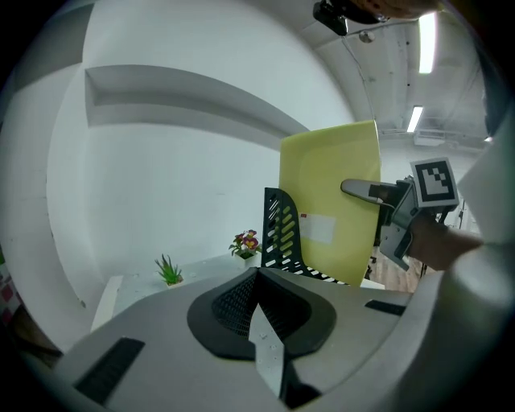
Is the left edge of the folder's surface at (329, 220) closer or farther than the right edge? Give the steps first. Normal (right, down, forward): x=-0.71, y=-0.02, z=-0.70
Result: farther
